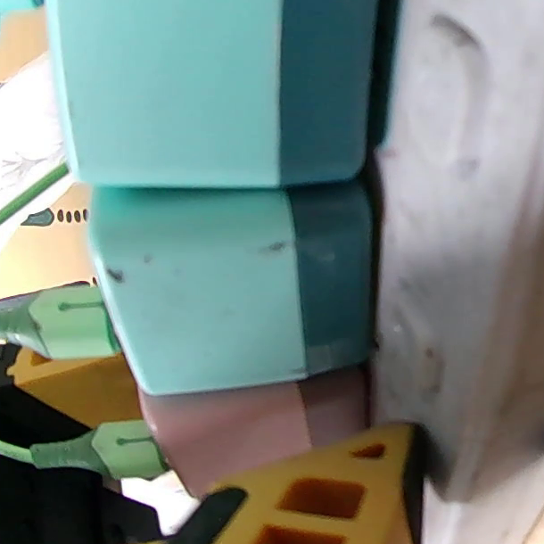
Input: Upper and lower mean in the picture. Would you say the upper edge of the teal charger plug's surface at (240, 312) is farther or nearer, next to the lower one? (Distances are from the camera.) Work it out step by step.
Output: Normal (right, down, forward): x=0.14, y=0.65, z=-0.75
Result: Nearer
